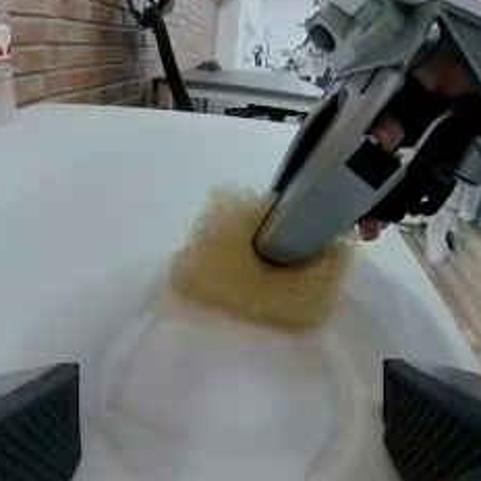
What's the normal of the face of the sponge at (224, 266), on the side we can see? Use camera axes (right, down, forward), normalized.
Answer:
x=0.03, y=-0.08, z=-1.00
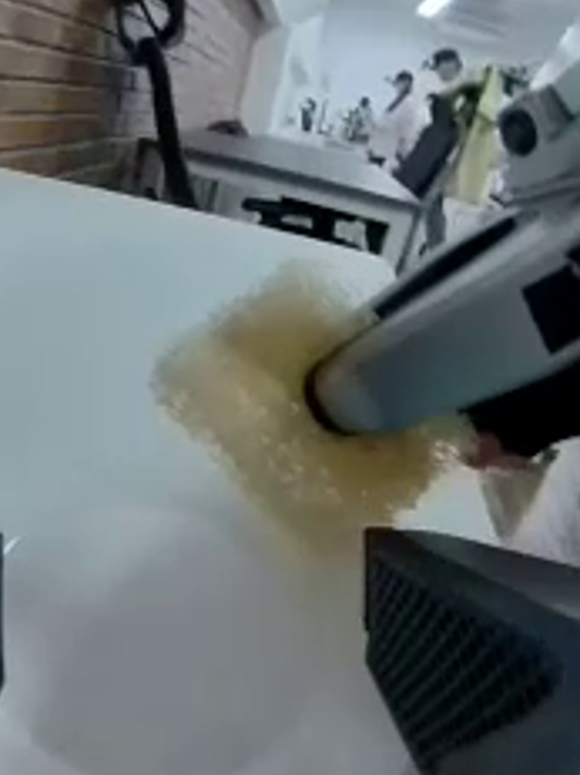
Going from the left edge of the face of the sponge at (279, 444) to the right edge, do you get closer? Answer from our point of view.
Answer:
Nope.
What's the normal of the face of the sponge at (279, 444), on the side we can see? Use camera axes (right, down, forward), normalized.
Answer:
x=0.39, y=-0.08, z=-0.92
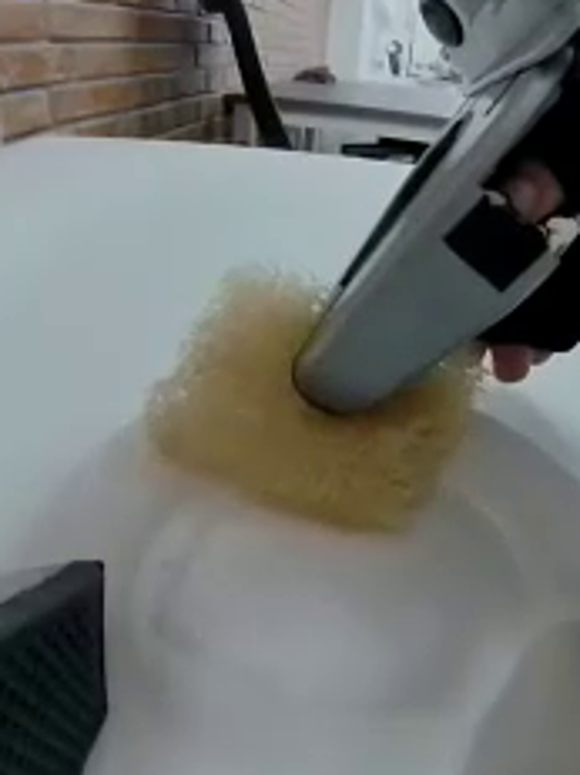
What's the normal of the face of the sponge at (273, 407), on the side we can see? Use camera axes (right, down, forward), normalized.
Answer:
x=0.02, y=0.01, z=-1.00
